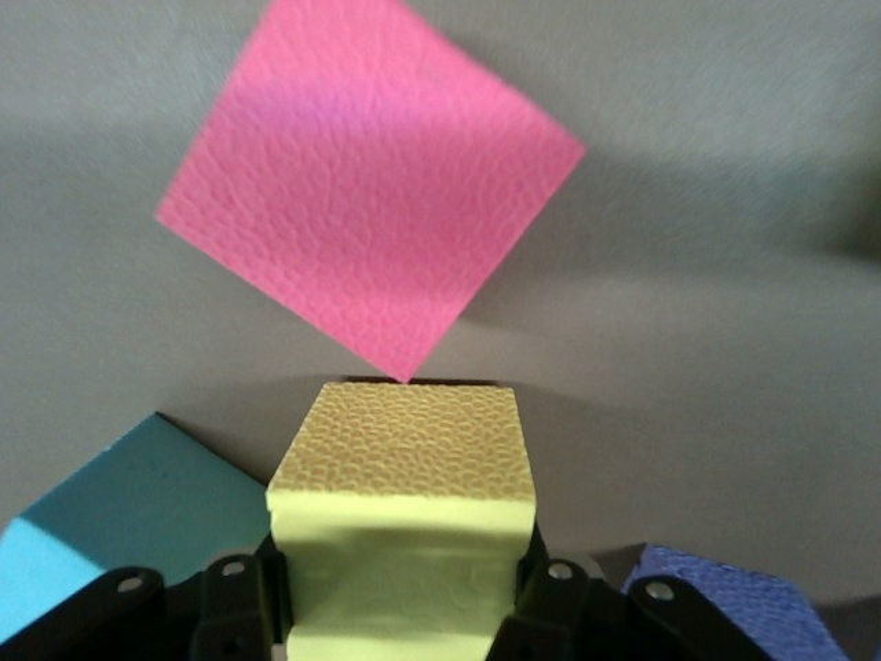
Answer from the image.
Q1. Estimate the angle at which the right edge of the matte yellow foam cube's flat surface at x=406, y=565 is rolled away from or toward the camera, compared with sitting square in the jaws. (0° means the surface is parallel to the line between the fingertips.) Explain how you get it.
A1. Normal (right, down, forward): x=-0.02, y=0.30, z=-0.95
Line between the fingertips: x=1.00, y=-0.02, z=-0.01
Result: Toward the camera by 1 degree

